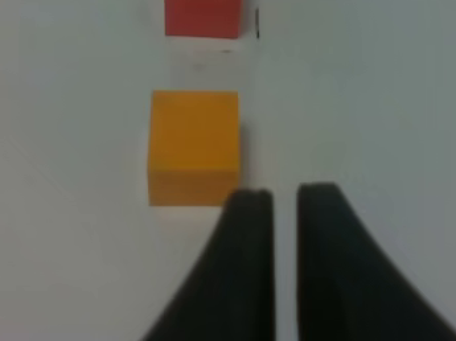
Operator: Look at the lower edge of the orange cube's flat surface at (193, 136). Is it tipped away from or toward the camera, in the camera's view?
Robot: Toward
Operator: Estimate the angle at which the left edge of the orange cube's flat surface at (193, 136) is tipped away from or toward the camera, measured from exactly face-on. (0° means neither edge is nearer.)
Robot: Toward by 1°
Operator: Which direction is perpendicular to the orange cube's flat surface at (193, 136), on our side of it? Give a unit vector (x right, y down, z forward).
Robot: [0.05, -0.45, -0.89]
